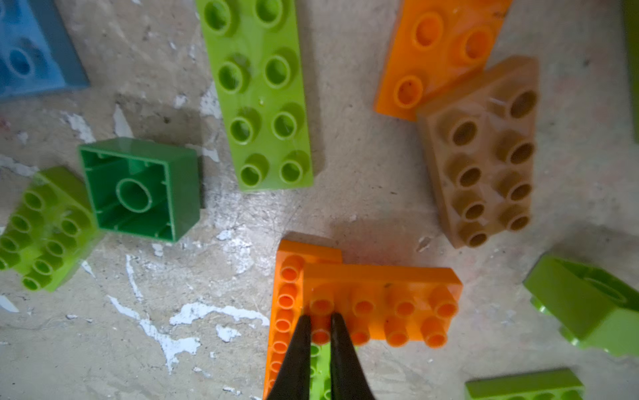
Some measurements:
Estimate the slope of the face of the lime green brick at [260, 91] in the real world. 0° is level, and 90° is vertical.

2 deg

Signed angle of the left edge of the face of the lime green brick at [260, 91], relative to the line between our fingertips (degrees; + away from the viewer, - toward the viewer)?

3

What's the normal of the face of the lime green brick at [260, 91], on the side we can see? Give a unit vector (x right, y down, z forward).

x=-0.06, y=0.37, z=-0.93

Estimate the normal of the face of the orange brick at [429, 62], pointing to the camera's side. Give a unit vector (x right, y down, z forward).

x=-0.16, y=0.38, z=-0.91

